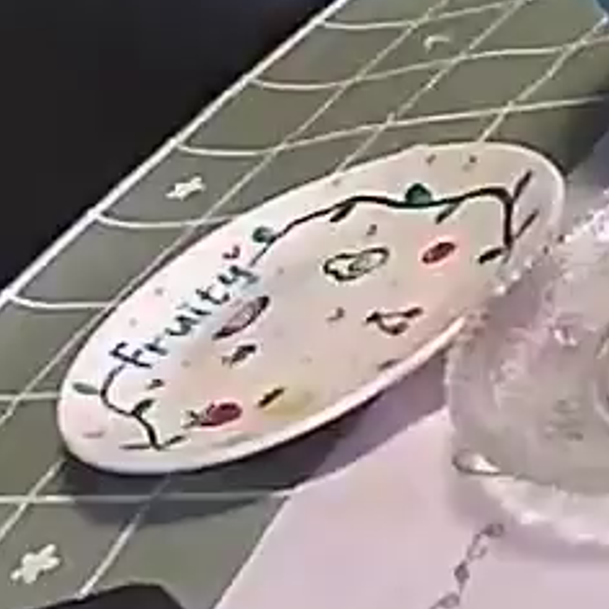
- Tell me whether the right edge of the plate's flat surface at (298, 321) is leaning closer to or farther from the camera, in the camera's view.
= Closer to the camera
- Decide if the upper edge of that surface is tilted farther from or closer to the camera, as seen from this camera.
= Farther from the camera
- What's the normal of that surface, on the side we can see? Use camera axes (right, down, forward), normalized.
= x=-0.38, y=-0.84, z=-0.38
